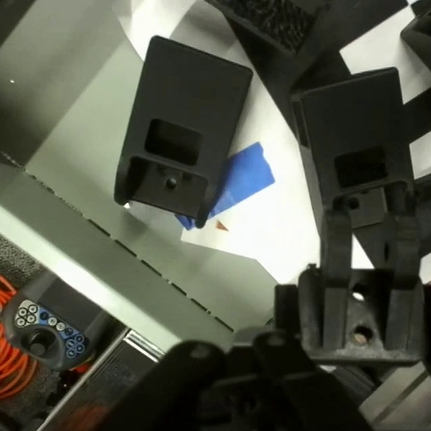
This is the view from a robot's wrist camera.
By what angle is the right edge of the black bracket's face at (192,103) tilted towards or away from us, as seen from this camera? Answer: 3 degrees towards
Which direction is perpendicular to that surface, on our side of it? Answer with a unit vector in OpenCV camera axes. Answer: x=-0.01, y=0.25, z=-0.97
